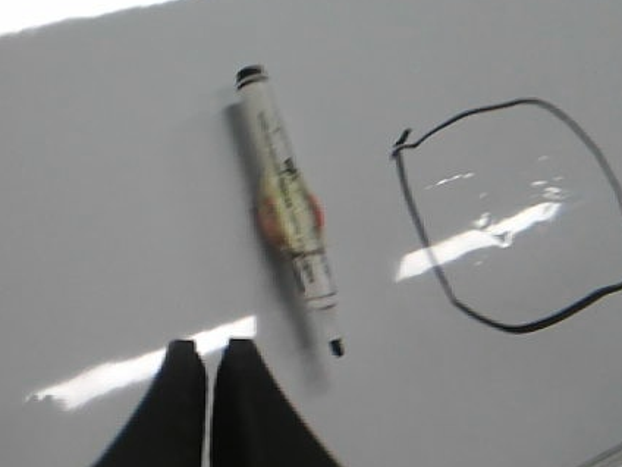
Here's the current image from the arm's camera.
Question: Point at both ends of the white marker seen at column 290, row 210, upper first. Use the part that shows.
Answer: column 245, row 67 and column 337, row 356

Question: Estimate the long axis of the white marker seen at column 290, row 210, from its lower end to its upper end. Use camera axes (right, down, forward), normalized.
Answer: x=-0.30, y=-0.95, z=0.11

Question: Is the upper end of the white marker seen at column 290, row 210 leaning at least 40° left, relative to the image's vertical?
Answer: no

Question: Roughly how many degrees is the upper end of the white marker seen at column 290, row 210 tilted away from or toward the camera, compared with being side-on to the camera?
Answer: away by 9°

